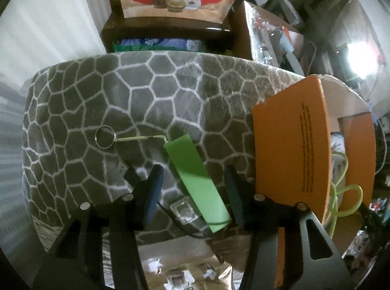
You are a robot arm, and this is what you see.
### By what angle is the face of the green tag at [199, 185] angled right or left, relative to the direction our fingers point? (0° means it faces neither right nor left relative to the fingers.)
9° right

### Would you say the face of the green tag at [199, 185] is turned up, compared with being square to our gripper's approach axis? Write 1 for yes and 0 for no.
1

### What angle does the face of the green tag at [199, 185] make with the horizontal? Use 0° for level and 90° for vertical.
2°

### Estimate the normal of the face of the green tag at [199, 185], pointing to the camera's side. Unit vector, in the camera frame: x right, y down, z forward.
(0.16, -0.02, -0.99)

